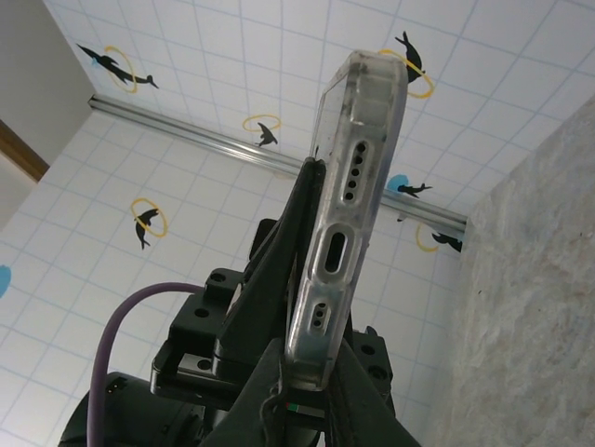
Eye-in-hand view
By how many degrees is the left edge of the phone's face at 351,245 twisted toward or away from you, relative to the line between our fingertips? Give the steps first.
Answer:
Normal (right, down, forward): (-0.07, 0.29, -0.95)
Line between the fingertips: (1.00, -0.01, -0.03)
Result: away by 3°
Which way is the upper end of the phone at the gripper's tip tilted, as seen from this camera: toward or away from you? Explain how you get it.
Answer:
Ends: upper 383,54; lower 303,388
Axis, lower to upper (right, down, forward): (0.19, -0.94, -0.30)
Result: toward
